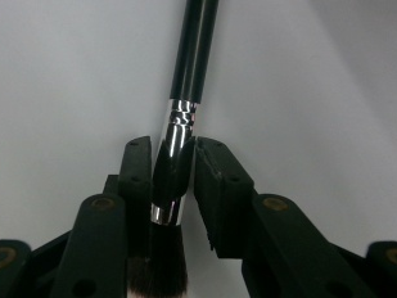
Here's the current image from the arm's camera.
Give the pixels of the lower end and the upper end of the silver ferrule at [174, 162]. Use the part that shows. [164, 225] and [183, 100]
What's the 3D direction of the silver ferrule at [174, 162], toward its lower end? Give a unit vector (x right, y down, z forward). (-0.15, 0.99, 0.03)
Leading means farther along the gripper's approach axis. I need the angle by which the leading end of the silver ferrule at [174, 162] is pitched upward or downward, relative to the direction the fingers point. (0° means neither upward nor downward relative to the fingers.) 74° up
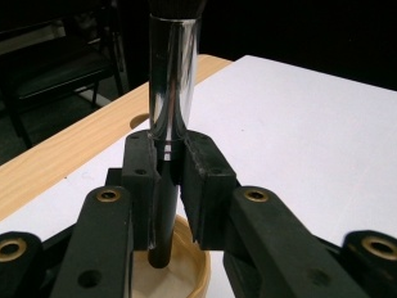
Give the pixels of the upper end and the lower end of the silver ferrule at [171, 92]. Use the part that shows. [175, 18] and [166, 160]
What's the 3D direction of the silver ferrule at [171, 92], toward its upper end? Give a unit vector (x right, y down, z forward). (0.12, -0.80, -0.59)
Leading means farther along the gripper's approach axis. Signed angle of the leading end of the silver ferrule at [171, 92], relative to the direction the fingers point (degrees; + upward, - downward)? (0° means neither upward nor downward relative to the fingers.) -70
